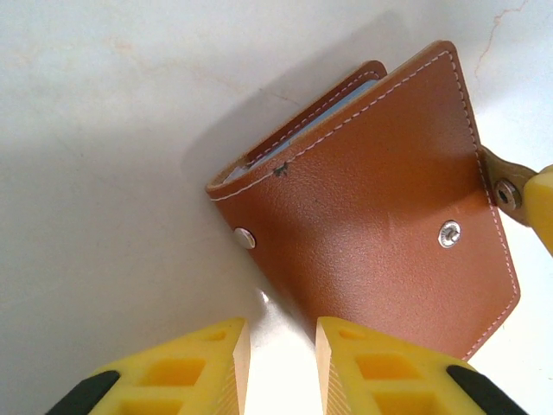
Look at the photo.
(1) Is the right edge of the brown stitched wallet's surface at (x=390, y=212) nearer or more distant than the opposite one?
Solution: more distant
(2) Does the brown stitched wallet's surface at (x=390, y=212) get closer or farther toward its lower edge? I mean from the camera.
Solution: farther
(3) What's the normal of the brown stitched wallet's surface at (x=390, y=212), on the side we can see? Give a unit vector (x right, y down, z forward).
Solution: [0.39, 0.21, -0.90]
